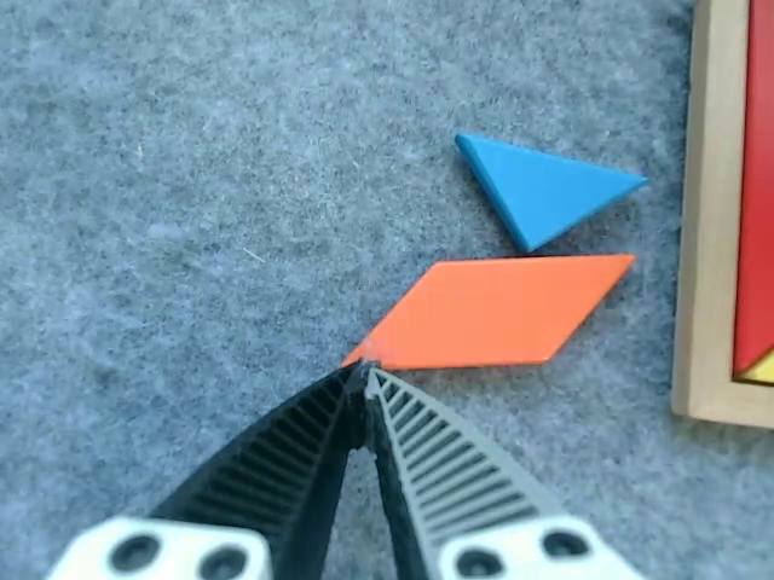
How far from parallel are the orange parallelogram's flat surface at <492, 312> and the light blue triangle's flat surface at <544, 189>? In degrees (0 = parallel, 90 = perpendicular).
3°
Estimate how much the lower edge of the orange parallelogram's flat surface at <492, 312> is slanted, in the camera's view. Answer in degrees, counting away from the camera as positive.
-4
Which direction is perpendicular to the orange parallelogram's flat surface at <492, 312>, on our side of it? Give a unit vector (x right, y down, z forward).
(-0.01, -0.10, -0.99)
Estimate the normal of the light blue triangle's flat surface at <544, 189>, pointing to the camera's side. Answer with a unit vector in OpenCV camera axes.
(-0.02, -0.05, -1.00)
